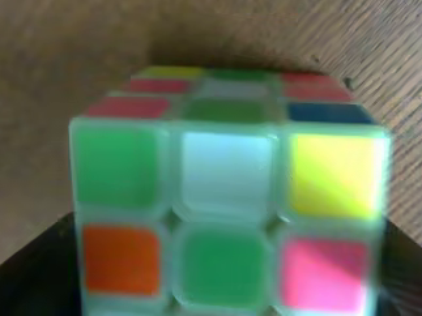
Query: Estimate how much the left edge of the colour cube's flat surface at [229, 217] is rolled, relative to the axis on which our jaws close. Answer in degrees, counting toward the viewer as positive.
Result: -5
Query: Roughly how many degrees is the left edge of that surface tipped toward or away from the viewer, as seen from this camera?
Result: away by 4 degrees
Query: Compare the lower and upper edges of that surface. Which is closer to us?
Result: upper
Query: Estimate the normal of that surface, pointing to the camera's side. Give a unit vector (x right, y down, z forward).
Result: x=-0.09, y=0.31, z=-0.95
